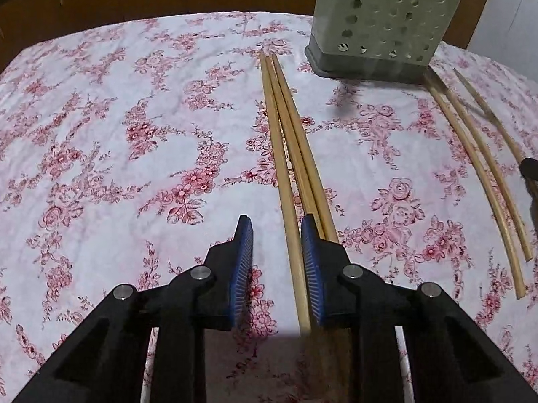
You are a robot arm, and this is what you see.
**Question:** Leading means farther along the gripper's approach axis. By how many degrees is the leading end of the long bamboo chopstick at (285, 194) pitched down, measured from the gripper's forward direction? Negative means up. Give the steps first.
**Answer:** Ends: upper (262, 52); lower (308, 335)
Axis, lower to upper (right, down, forward): (-0.10, -0.87, 0.48)
Fingers: (0.02, -0.42, 0.91)
Result: -37

